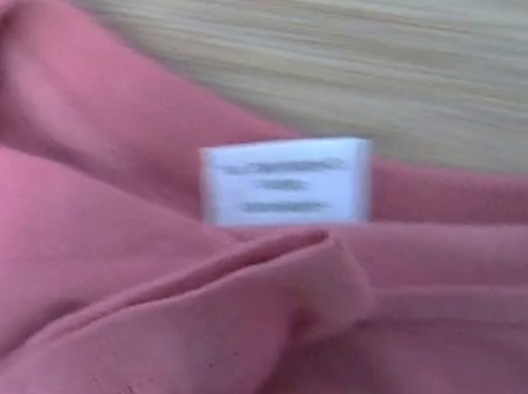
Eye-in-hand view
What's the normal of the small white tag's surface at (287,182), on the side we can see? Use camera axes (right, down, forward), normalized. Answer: [-0.25, -0.06, -0.97]
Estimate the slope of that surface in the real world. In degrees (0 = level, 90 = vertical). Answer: 2 degrees.
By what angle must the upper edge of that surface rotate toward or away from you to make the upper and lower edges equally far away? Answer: Turn it toward me by 5 degrees.
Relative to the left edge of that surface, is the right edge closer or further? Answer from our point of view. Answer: Closer.
